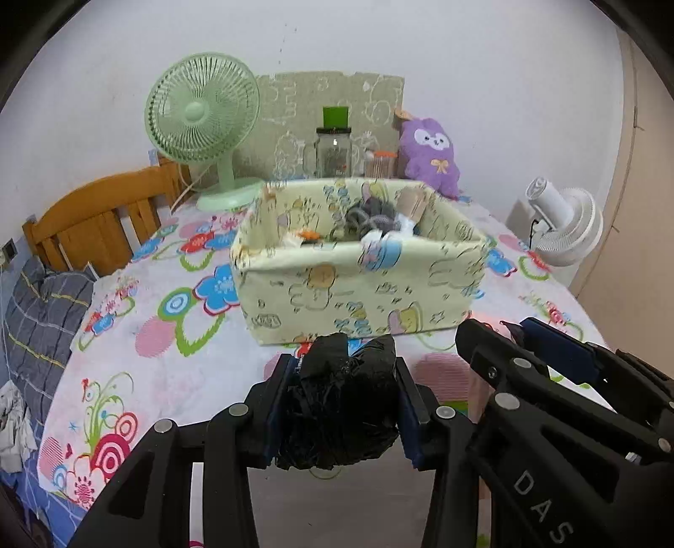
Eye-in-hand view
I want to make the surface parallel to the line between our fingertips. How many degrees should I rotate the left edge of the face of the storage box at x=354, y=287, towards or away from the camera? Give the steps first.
Normal (right, down, forward): [0.13, 0.62, -0.77]
Line between the fingertips: [1.00, 0.01, 0.00]
Result: Turn it away from the camera by 8°.
